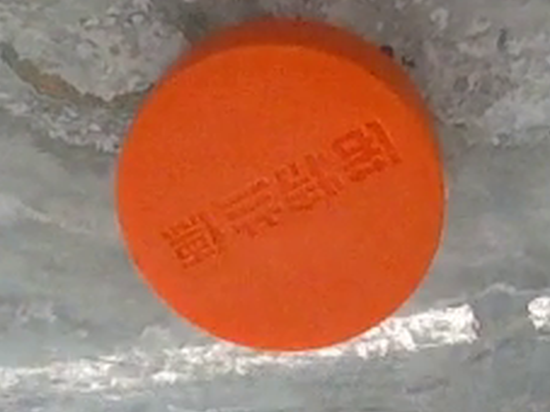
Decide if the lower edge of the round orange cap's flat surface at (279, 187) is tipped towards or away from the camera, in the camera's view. away
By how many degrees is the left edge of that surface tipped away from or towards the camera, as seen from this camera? 5° away
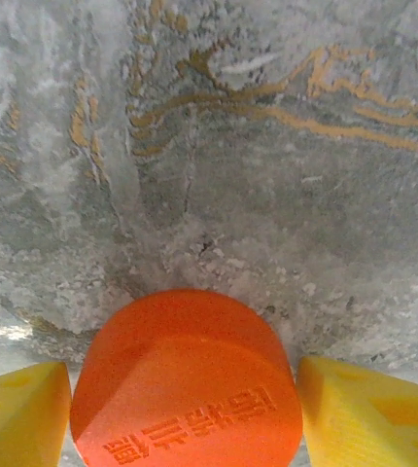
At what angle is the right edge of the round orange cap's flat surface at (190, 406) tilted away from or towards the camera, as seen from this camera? 4° away
